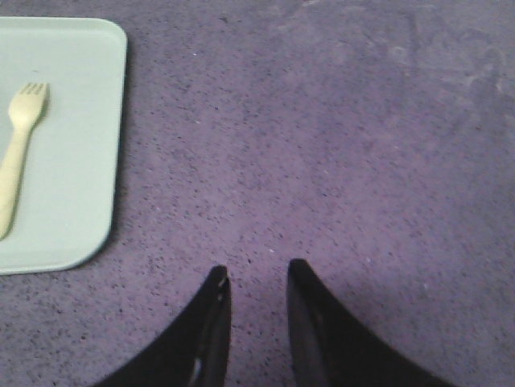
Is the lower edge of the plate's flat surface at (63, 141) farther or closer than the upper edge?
closer
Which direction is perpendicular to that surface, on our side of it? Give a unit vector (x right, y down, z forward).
x=0.11, y=-0.50, z=-0.86
